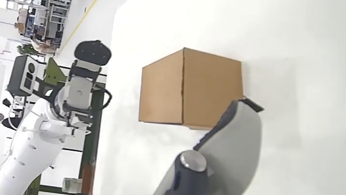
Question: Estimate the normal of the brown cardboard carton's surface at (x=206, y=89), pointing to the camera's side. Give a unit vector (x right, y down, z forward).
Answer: x=0.57, y=-0.12, z=-0.81

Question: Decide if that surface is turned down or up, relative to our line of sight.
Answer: up

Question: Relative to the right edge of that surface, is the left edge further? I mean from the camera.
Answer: no

